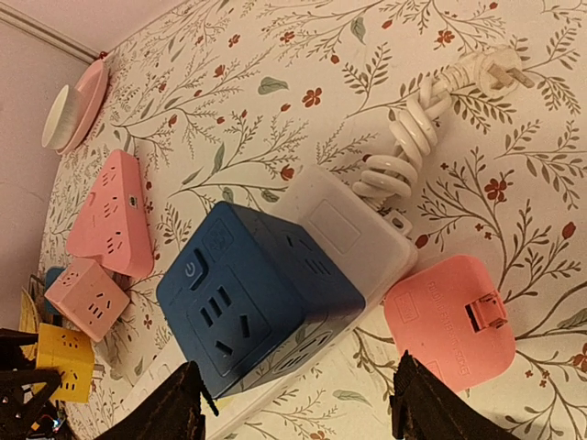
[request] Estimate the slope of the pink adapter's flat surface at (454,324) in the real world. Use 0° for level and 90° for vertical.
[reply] 1 degree
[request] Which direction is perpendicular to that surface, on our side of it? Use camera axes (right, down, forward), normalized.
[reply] [-0.51, -0.21, -0.84]
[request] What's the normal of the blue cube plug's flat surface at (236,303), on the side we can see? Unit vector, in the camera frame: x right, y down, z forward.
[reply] [-0.51, -0.19, -0.84]
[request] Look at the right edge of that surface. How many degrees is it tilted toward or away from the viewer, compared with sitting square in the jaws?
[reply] toward the viewer by 29 degrees
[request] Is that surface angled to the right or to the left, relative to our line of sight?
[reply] to the left
